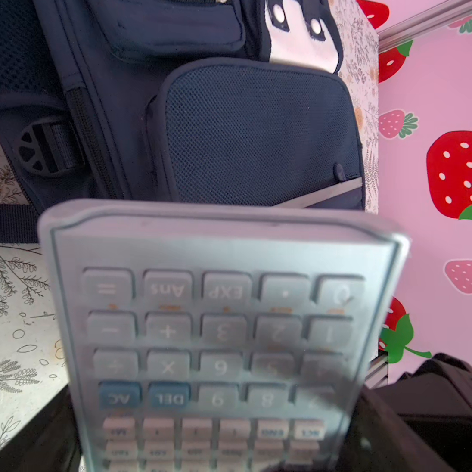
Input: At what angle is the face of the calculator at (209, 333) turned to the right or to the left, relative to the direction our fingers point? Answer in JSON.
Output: {"direction": "right", "degrees": 2}
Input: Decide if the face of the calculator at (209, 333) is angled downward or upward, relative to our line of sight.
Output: down
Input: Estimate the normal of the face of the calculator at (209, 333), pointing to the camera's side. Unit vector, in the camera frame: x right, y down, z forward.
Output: x=0.11, y=0.39, z=-0.92
